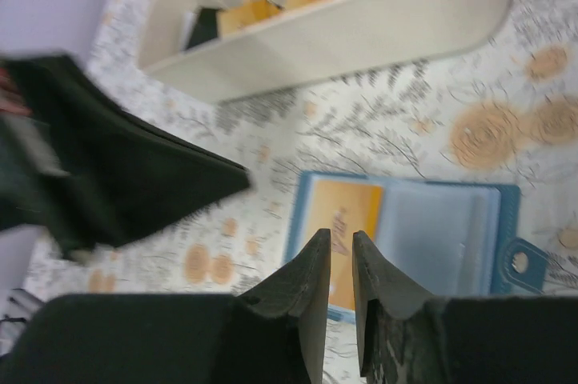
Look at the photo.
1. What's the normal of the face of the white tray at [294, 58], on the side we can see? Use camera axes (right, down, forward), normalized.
x=-0.13, y=0.98, z=-0.14
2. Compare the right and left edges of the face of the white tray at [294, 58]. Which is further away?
The left edge
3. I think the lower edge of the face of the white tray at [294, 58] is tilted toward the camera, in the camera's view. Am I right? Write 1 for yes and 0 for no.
0
